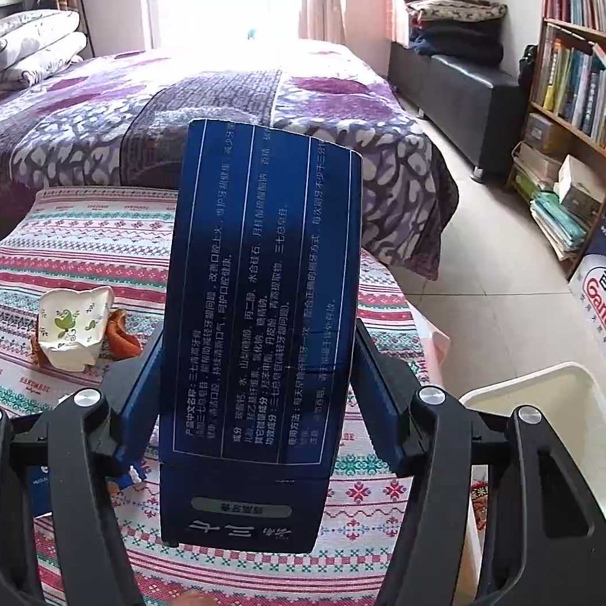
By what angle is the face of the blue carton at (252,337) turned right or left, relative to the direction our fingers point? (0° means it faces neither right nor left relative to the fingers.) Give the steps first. Normal (right, down, forward): (0.17, 0.04, -0.98)
Fingers: (-0.12, -0.43, 0.90)
Result: right by 2 degrees
